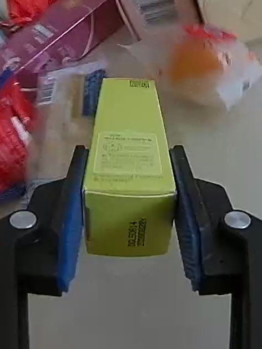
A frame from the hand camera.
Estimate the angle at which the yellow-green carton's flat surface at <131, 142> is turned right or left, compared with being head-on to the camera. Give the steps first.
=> Normal (right, down, forward): [0.02, -0.72, -0.70]
Result: right by 2 deg
